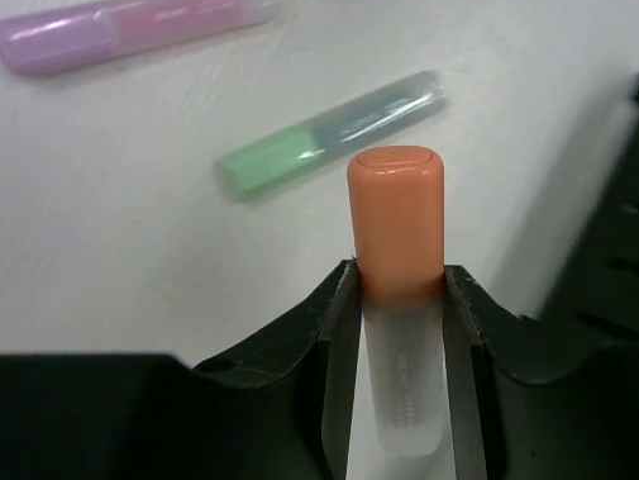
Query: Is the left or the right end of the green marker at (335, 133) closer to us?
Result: left
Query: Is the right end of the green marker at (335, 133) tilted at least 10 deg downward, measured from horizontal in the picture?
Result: no
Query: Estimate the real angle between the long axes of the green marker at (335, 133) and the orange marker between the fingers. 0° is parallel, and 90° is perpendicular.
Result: 77 deg
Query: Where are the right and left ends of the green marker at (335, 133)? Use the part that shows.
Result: (442, 85) and (226, 182)
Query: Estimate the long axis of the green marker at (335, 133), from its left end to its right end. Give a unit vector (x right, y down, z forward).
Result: [0.88, -0.45, 0.12]
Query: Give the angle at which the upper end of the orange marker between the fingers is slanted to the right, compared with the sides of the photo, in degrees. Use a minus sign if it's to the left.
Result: -2
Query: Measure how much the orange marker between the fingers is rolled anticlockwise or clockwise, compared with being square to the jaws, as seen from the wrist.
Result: anticlockwise by 1 deg
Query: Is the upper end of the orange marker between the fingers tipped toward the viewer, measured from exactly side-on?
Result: yes
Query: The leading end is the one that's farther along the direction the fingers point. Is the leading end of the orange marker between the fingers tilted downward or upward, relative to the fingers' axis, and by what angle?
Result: up by 69 deg
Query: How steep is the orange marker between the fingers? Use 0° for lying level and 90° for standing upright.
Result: 23 deg
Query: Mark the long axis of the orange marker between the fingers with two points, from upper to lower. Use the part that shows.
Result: (395, 146) and (407, 456)
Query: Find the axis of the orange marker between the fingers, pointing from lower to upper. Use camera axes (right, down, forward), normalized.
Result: [-0.11, -0.84, -0.52]
